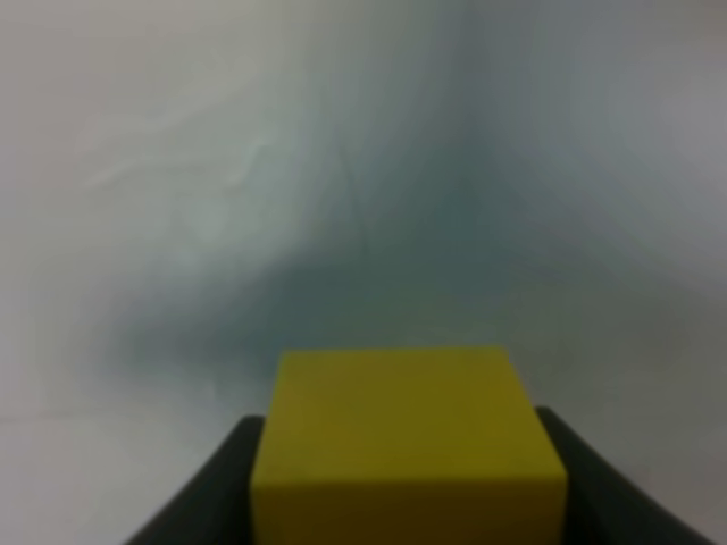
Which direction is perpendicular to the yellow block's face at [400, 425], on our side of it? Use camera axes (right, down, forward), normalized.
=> (-0.01, -0.93, -0.36)
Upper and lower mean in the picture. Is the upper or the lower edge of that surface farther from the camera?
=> The upper edge
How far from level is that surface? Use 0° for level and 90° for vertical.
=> 77 deg
